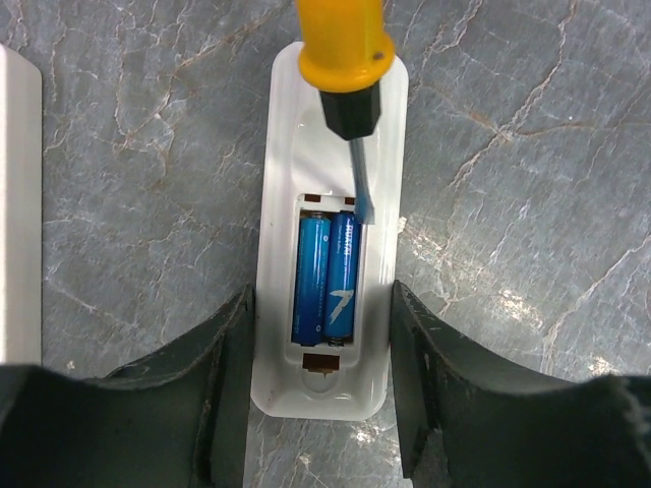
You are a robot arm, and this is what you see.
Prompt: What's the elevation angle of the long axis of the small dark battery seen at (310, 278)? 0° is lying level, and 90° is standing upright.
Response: 0°

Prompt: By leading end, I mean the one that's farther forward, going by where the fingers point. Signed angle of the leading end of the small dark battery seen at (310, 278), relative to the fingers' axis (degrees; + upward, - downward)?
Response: 40

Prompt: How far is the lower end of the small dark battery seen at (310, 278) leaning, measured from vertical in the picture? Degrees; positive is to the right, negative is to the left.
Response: -4

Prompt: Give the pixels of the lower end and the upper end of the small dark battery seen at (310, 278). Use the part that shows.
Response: (306, 345) and (315, 212)

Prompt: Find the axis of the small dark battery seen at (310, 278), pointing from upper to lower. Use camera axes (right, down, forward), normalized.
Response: x=-0.07, y=1.00, z=-0.01

